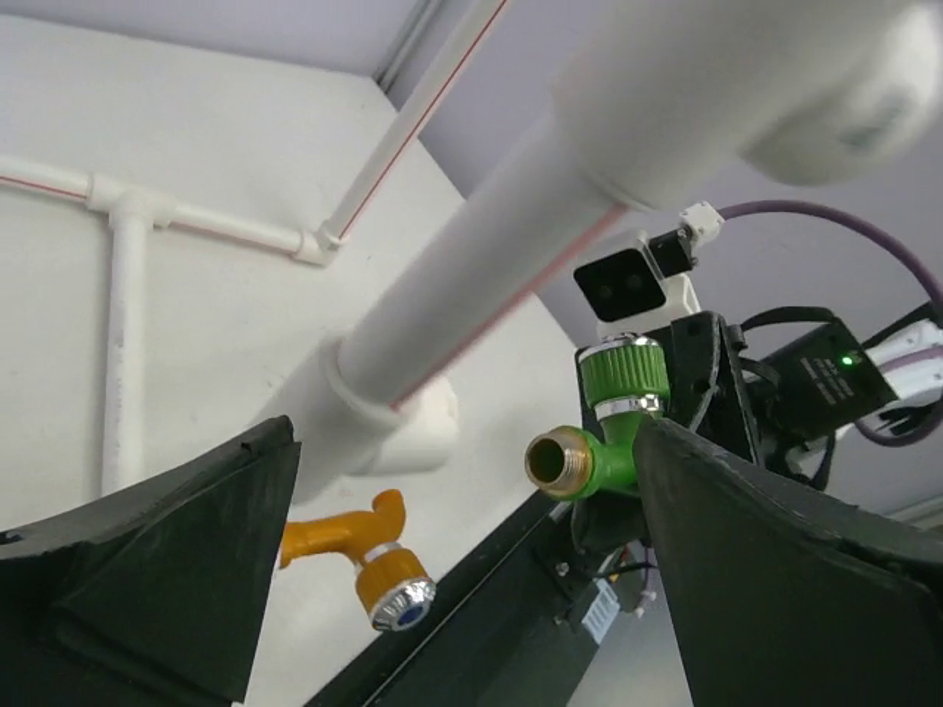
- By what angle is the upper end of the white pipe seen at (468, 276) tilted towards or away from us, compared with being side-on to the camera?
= towards us by 37 deg
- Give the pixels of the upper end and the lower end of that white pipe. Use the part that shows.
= (586, 155) and (355, 392)
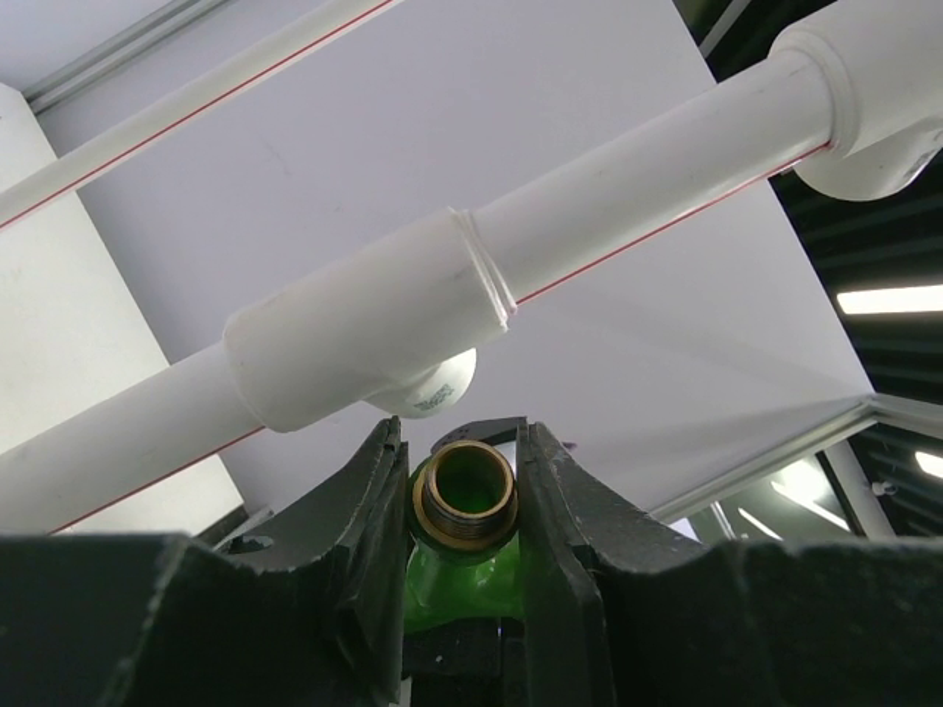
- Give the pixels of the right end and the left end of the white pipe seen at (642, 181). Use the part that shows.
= (823, 79) and (494, 264)
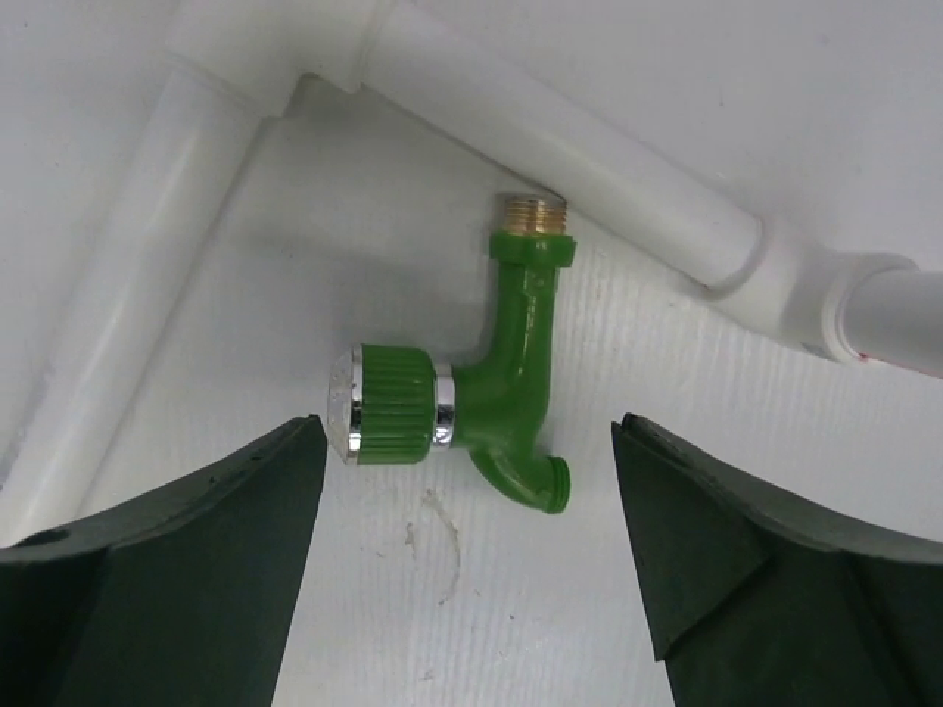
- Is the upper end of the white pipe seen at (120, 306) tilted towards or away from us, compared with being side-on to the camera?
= towards us
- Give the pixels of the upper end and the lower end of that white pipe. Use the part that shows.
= (209, 86) and (23, 547)
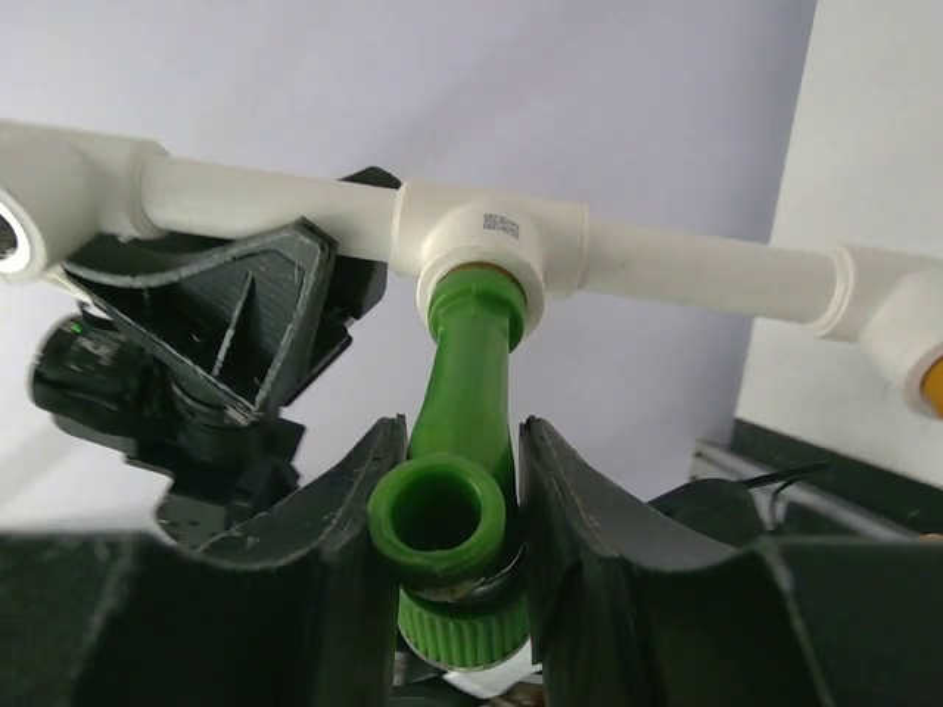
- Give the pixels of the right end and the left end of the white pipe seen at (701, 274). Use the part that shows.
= (833, 296) and (585, 254)
